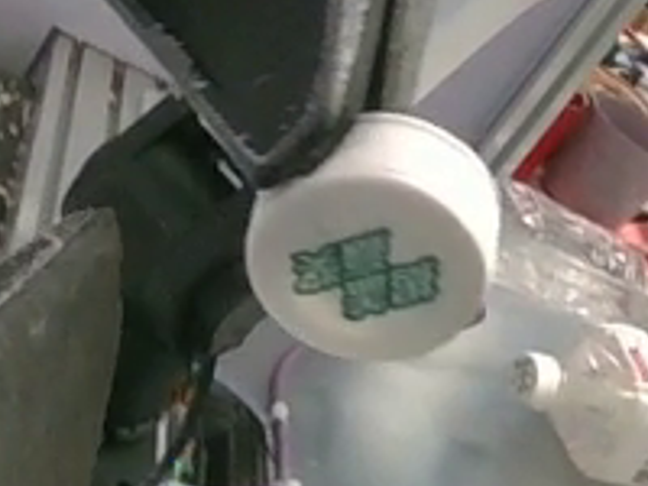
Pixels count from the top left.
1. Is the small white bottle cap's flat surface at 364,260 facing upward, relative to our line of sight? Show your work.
Normal (right, down, forward): [-0.13, 0.58, -0.80]
Result: No
